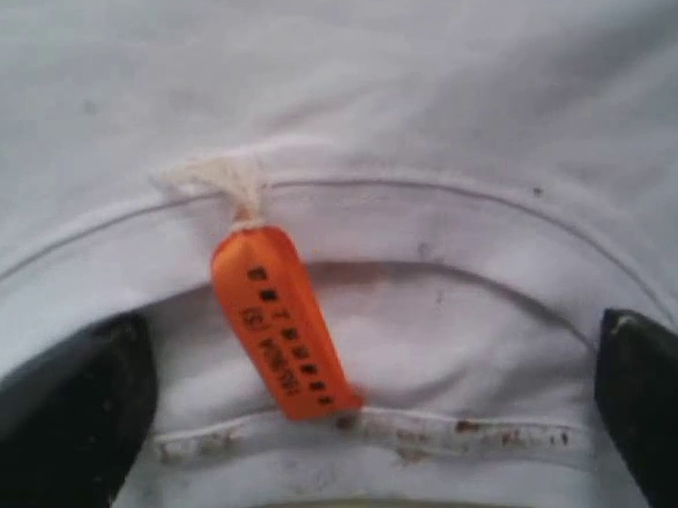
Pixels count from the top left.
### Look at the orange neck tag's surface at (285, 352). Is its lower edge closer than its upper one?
No.

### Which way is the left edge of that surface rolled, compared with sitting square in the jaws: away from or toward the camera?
Toward.

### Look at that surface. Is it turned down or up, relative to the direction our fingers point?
Down.

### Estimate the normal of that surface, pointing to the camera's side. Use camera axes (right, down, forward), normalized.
x=0.16, y=0.56, z=-0.81

